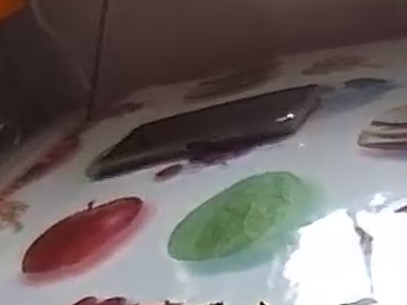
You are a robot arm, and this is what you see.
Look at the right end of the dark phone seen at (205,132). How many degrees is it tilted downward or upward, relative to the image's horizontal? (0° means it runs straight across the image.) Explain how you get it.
Ends: right (323,107); left (88,163)
Result: Up by 13 degrees.
